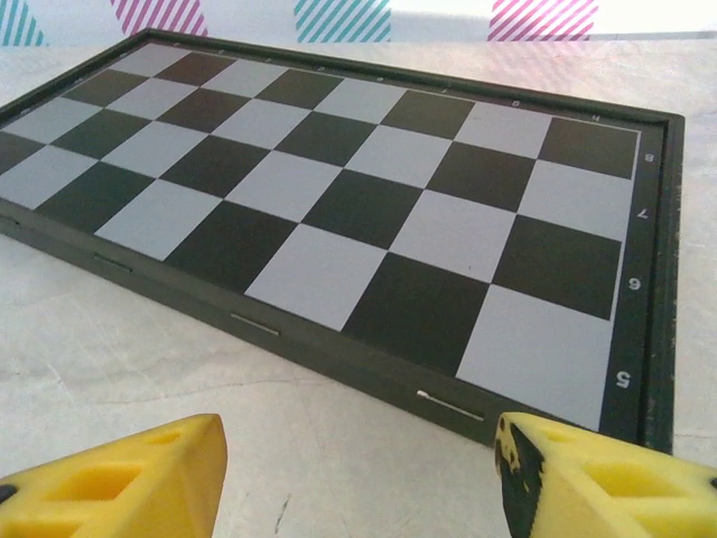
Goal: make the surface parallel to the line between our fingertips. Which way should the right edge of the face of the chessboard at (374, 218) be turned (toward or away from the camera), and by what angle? Turn it 3° away from the camera.
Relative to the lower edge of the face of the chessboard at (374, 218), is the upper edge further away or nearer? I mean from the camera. Further away.
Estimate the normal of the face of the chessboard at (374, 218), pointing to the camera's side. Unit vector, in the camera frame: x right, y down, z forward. (-0.05, -0.64, -0.76)
